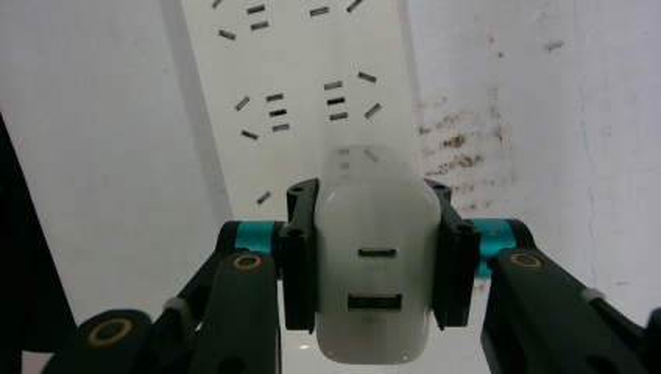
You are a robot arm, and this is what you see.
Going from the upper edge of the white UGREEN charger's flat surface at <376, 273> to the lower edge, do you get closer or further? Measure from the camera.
further
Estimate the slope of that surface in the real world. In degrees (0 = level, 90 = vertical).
7 degrees
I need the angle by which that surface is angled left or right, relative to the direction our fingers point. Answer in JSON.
{"direction": "left", "degrees": 1}
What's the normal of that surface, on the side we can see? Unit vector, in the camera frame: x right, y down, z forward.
(-0.01, 0.26, -0.97)
